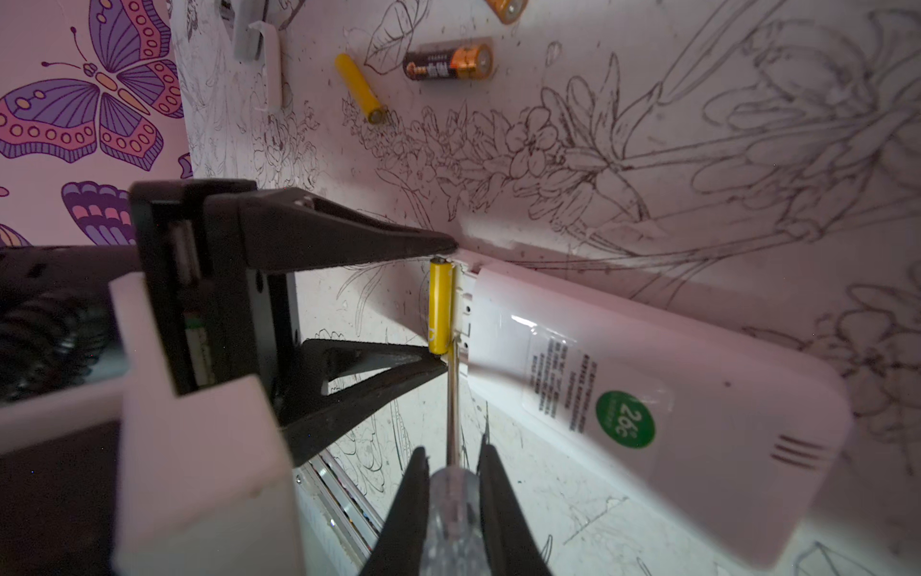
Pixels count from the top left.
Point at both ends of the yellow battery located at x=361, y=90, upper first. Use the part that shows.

x=338, y=55 and x=381, y=123

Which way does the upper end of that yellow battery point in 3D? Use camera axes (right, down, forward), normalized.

(-0.52, -0.81, 0.25)

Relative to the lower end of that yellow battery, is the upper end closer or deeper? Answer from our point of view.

deeper

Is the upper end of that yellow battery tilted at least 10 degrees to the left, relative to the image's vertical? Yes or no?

yes

